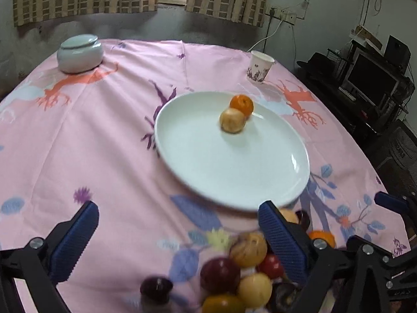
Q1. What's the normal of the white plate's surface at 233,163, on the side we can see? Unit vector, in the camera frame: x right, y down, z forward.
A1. x=0.23, y=-0.66, z=-0.72

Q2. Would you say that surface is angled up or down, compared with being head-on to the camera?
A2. Up.

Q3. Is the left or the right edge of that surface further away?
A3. Right.

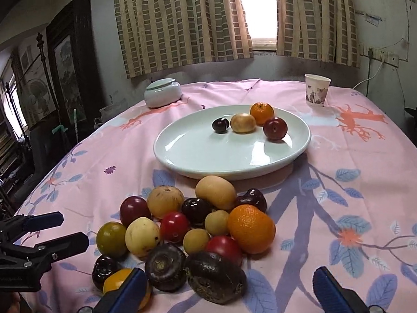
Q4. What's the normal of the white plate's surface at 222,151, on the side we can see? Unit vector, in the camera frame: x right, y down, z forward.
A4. x=-0.17, y=-0.84, z=-0.52

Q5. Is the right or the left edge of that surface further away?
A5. Left.

